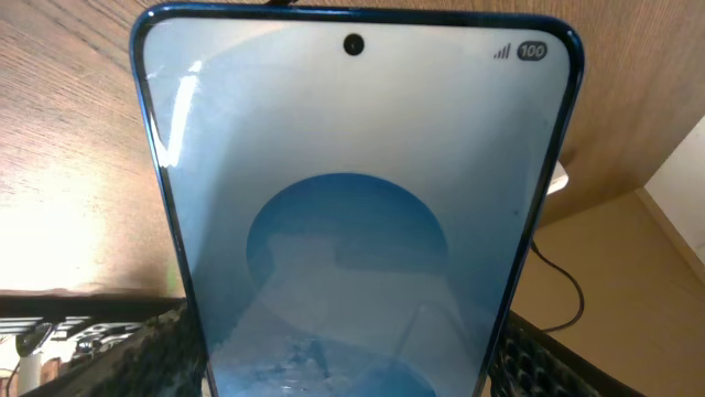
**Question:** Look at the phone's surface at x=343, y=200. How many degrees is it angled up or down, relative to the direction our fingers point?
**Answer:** 0 deg

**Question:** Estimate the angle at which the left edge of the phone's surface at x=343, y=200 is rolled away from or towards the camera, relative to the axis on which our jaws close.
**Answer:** away by 3 deg

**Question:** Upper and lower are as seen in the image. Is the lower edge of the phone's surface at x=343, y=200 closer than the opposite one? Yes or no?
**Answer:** no

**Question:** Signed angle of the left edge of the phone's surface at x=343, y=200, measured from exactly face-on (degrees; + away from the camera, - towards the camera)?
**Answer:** 5

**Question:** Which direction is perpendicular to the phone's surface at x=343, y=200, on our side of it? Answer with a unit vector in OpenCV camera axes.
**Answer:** (-0.05, 0.44, -0.90)

